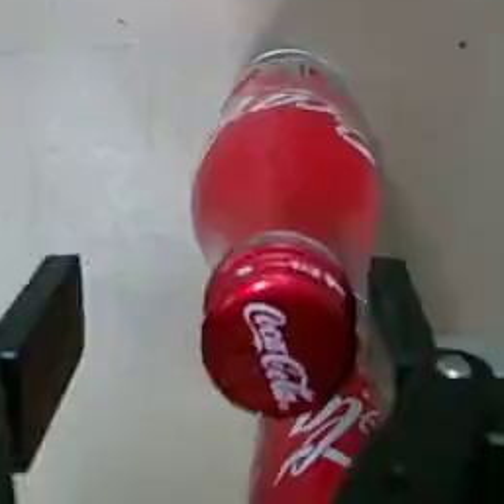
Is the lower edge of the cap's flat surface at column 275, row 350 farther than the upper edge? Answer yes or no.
yes
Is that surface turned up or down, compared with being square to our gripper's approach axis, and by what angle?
4 degrees down
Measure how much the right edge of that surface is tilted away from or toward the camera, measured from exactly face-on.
2 degrees toward the camera
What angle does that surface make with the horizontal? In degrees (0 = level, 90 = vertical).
3 degrees
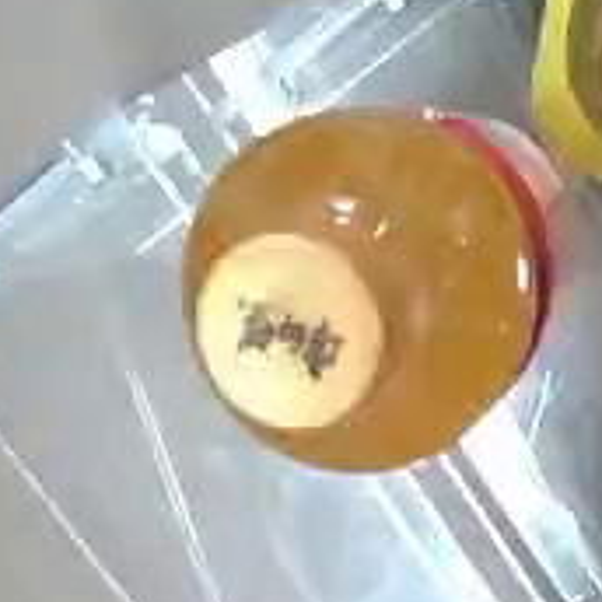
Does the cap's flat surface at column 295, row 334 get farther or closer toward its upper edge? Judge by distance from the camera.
closer
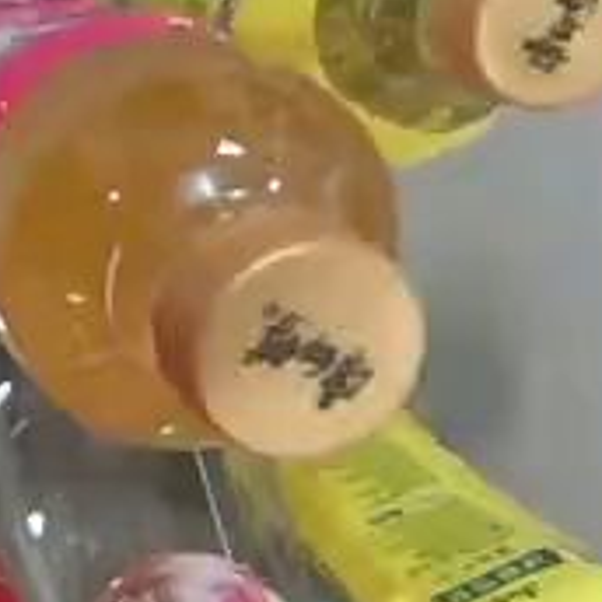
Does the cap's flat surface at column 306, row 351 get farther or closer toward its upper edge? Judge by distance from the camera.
closer
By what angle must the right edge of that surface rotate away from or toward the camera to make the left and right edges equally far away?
turn it 22 degrees toward the camera
